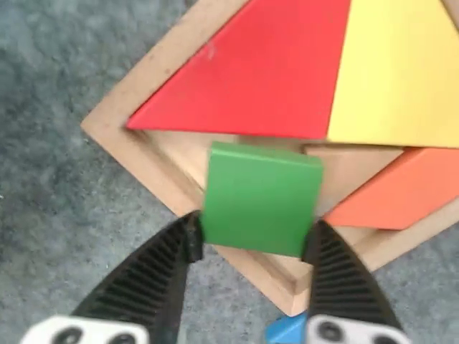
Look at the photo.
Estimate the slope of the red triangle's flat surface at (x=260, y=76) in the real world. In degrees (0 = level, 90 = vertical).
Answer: 3 deg
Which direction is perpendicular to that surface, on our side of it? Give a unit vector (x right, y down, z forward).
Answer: (-0.02, 0.36, -0.93)
